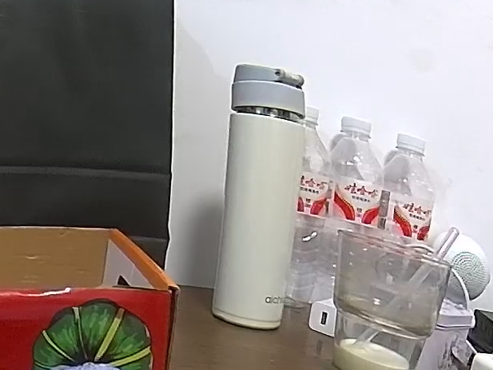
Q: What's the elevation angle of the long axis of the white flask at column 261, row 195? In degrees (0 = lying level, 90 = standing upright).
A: 89 deg
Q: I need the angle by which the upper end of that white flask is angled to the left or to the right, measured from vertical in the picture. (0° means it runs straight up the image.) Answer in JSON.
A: {"direction": "right", "degrees": 6}
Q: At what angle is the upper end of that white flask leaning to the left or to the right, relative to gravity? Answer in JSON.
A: {"direction": "right", "degrees": 1}
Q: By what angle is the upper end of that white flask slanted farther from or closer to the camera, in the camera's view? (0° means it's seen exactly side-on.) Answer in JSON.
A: {"direction": "closer", "degrees": 1}
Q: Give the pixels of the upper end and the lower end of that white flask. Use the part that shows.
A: column 271, row 67 and column 244, row 325
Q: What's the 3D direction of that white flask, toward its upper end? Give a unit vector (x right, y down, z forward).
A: x=0.14, y=-0.99, z=0.00
